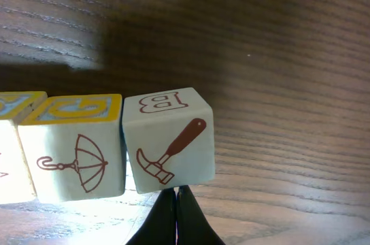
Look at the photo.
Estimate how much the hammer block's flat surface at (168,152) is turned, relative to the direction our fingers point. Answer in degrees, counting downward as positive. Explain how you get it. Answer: Normal (right, down, forward): (0.18, 0.41, -0.90)
Fingers: (-0.04, -0.42, 0.91)
Result: -1
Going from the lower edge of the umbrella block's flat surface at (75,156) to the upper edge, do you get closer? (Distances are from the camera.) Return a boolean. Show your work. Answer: Normal (right, down, forward): (0.20, 0.38, -0.90)
Result: True
